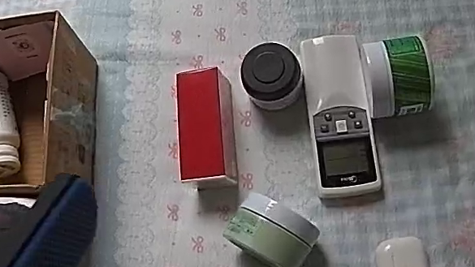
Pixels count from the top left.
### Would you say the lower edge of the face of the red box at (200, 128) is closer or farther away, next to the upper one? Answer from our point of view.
closer

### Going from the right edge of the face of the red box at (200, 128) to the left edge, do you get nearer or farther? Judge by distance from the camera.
farther

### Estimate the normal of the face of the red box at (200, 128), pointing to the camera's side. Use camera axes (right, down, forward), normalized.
[-0.27, -0.25, -0.93]

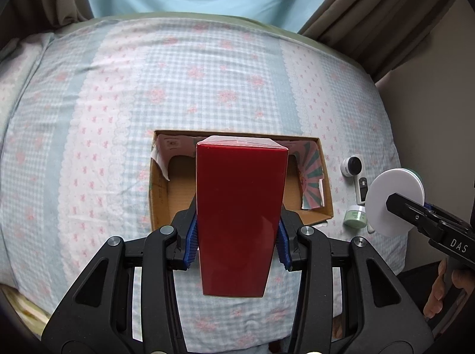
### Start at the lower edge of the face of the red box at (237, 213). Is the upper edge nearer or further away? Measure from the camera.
nearer

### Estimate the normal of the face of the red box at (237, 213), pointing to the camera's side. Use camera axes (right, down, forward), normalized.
[0.03, 0.29, -0.96]

